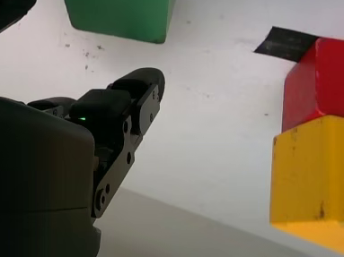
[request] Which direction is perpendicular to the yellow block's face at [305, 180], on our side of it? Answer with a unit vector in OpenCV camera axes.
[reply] x=-0.94, y=-0.28, z=-0.18
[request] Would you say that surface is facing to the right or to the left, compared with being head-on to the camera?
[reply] left
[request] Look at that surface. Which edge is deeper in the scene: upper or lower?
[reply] upper
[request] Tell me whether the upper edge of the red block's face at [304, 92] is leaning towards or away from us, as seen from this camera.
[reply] away
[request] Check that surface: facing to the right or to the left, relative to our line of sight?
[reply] left
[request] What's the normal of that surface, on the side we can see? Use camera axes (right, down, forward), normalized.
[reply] x=-0.96, y=-0.27, z=-0.02
